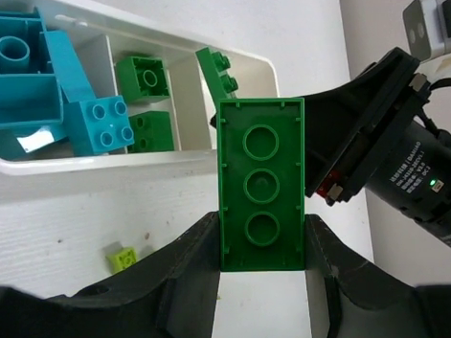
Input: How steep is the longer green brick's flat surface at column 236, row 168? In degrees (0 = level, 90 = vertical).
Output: 57 degrees
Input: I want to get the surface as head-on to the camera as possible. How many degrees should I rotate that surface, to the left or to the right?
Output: turn it to the right by 4 degrees
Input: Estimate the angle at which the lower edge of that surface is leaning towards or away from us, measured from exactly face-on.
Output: away from us by 1 degree
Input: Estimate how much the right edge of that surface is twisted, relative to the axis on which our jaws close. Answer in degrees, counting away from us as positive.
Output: 3
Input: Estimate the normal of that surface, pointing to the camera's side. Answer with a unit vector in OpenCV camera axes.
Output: [-0.11, 0.01, -0.99]
